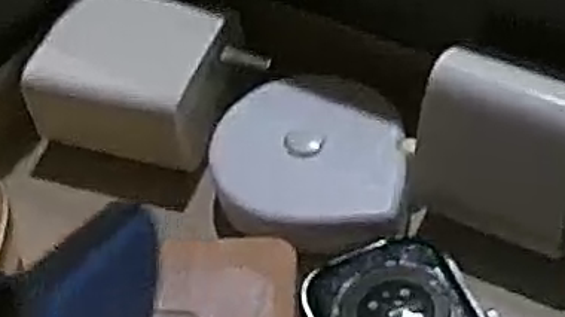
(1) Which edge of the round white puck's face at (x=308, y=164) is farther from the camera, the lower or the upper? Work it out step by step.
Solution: Normal (right, down, forward): [-0.16, -0.64, -0.75]
Result: Upper
